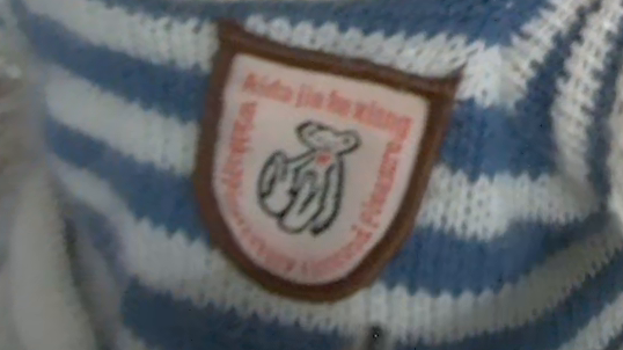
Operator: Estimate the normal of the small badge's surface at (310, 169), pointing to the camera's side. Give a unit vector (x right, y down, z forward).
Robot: (-0.43, 0.34, -0.83)
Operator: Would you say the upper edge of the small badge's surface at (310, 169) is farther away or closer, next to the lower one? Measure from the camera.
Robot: closer
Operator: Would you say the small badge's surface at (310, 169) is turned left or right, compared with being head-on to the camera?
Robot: left
